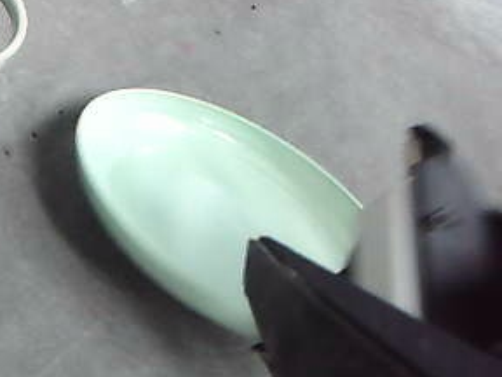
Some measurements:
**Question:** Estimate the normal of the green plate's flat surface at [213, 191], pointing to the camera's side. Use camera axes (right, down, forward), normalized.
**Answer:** x=0.54, y=-0.52, z=-0.66

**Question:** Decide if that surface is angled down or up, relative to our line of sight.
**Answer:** up

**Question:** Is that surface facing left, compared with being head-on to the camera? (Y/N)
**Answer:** N

